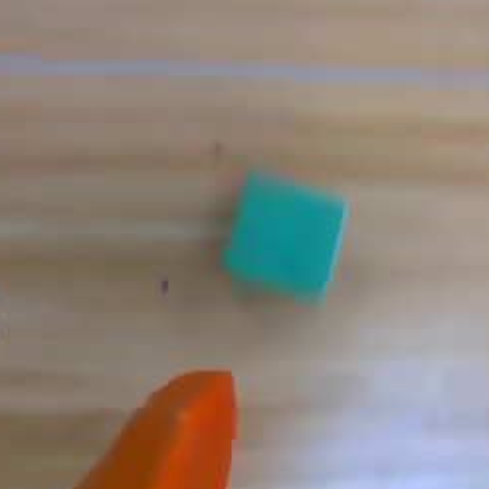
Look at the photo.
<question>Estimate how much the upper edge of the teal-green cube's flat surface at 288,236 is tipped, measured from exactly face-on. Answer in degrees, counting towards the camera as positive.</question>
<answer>-6</answer>
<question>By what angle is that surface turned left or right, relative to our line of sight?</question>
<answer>0°</answer>
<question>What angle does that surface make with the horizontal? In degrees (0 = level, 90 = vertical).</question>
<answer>2°</answer>
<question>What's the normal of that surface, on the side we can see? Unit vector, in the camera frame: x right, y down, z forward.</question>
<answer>(-0.06, -0.10, -0.99)</answer>
